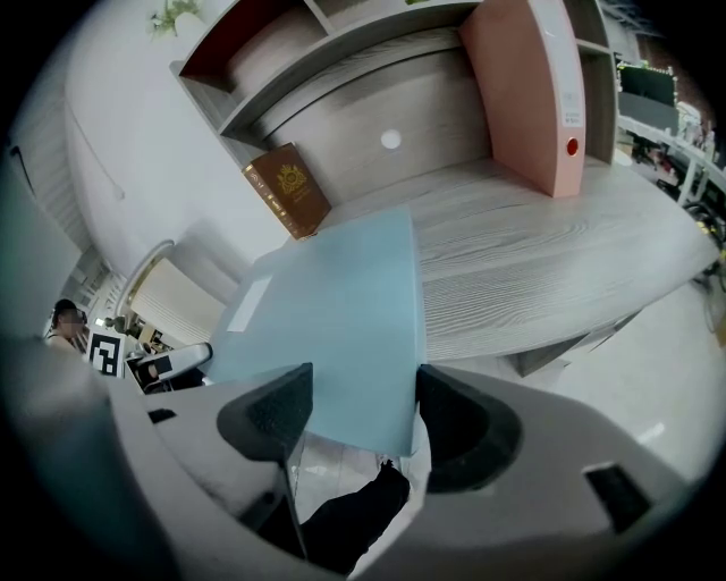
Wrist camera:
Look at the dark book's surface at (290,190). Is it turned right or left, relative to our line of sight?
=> right
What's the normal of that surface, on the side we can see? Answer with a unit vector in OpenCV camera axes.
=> (0.86, -0.01, -0.51)
